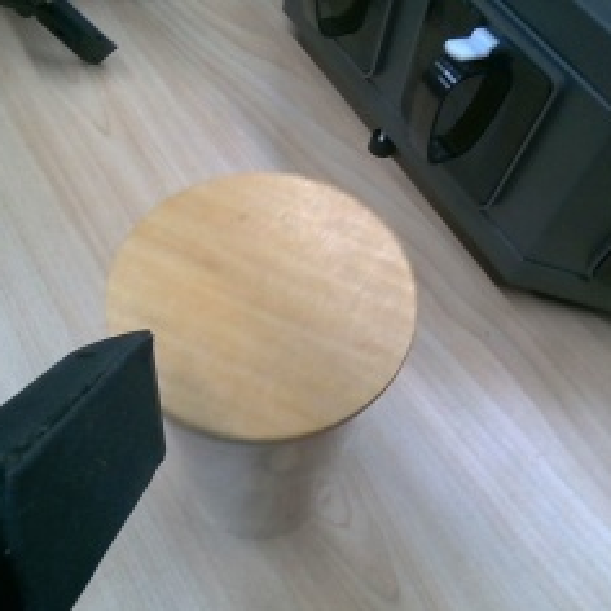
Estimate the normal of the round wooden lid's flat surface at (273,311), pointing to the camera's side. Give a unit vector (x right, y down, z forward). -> [0.06, -0.47, -0.88]
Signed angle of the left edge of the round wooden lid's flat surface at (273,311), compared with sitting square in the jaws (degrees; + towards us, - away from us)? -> 8
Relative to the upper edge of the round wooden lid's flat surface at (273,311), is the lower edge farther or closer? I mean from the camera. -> closer
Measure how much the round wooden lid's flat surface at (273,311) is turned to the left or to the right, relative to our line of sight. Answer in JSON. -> {"direction": "none", "degrees": 0}
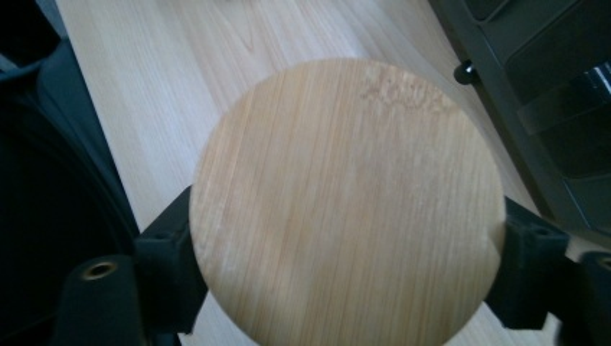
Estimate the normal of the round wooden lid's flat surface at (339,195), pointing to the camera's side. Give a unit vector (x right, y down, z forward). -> [-0.02, -0.14, -0.99]
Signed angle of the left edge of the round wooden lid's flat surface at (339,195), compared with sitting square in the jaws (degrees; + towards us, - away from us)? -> -1
